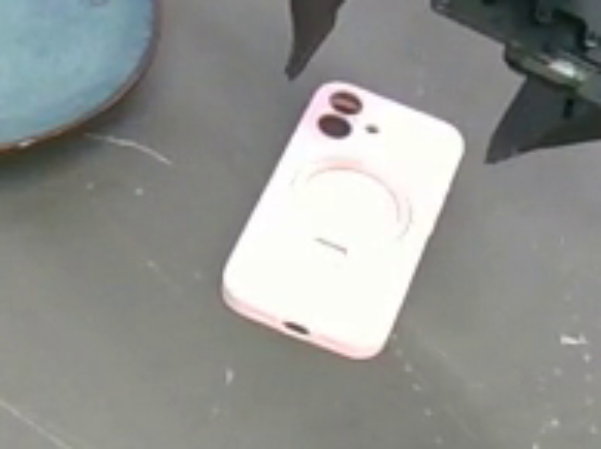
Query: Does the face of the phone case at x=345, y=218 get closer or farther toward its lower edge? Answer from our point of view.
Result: Closer.
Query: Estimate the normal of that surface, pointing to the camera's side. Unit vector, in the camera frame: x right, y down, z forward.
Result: (0.20, -0.70, -0.69)
